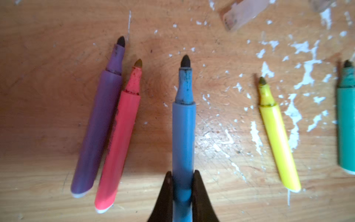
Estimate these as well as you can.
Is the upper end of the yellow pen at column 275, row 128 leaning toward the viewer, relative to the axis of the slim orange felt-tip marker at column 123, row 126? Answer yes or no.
Yes
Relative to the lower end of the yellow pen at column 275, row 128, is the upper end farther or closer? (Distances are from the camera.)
Closer
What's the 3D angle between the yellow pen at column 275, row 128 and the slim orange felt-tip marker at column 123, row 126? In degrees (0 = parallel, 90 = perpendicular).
41°
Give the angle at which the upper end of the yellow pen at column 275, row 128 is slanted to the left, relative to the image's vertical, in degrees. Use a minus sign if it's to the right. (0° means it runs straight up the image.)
16
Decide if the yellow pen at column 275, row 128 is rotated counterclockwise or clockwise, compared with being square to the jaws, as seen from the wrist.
CCW
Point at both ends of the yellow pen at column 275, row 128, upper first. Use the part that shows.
column 260, row 77 and column 293, row 192
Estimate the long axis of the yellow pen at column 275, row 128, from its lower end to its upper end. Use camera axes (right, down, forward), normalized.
[-0.41, -0.89, -0.20]
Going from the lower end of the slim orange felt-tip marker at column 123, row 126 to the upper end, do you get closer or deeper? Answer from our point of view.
Closer
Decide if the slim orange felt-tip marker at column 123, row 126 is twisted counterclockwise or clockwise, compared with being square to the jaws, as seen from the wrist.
CW
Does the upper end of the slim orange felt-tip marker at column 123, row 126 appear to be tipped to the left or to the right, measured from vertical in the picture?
Right
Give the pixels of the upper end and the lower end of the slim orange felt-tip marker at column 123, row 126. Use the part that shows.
column 140, row 59 and column 101, row 213
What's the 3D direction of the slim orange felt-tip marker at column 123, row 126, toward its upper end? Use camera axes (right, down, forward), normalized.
[0.29, -0.95, -0.12]
